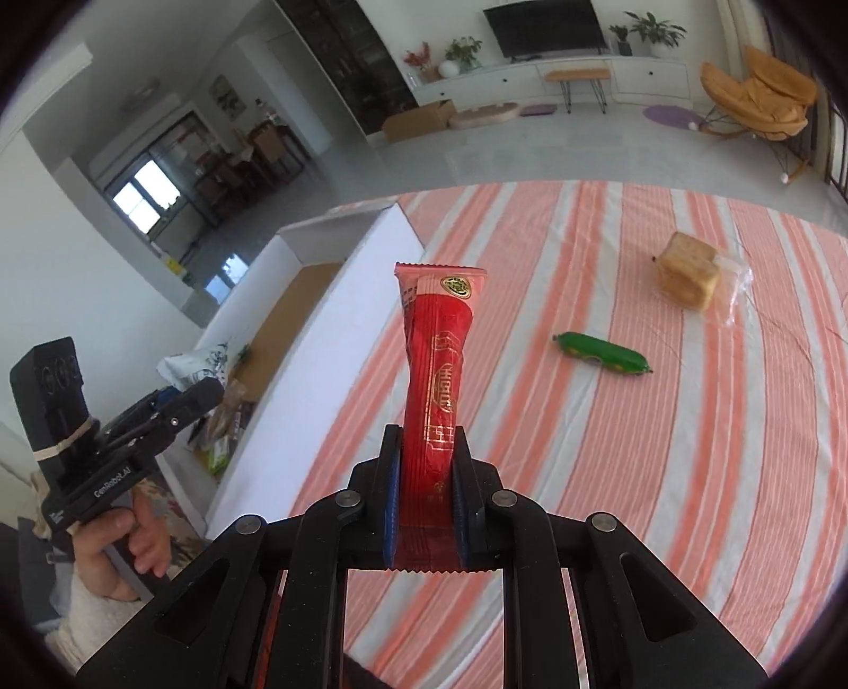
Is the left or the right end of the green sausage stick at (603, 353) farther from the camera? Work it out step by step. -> Ends: left (553, 337); right (652, 370)
Axis, right to left (right, down, forward): [-0.73, -0.28, 0.62]
Result: left
